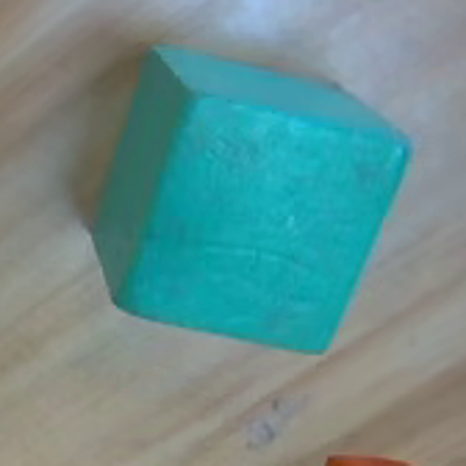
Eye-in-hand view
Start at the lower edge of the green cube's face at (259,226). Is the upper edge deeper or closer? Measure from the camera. closer
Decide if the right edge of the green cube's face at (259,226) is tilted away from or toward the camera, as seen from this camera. away from the camera
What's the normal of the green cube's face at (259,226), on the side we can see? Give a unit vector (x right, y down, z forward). x=0.22, y=0.32, z=-0.92
